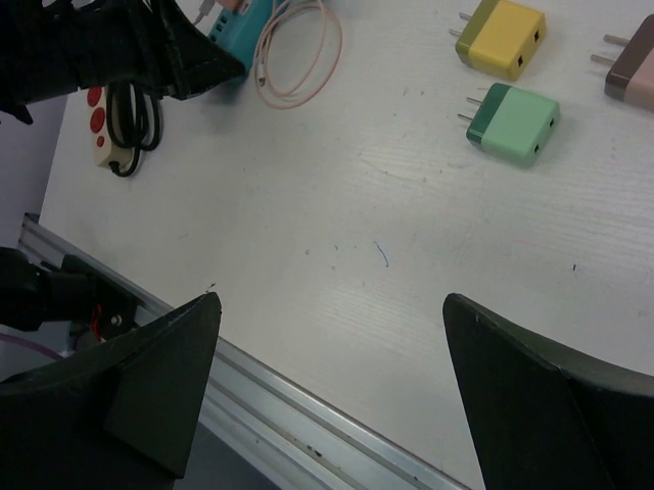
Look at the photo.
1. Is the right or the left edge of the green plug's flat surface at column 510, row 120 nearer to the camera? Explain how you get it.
Normal (right, down, forward): [-0.53, -0.07, -0.84]
Result: the right edge
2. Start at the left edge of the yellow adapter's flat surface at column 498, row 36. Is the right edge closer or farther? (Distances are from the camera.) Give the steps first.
Normal (right, down, forward): [-0.53, -0.06, -0.84]
Result: closer
